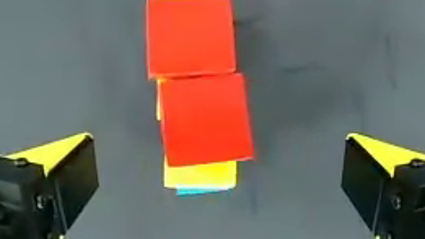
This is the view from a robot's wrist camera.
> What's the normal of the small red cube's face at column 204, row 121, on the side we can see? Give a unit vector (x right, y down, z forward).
[0.05, 0.01, -1.00]
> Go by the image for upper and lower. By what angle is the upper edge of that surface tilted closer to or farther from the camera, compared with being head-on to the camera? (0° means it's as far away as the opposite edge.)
Closer to the camera by 1 degree.
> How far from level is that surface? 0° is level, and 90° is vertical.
2 degrees.
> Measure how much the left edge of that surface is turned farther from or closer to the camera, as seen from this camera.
Closer to the camera by 1 degree.
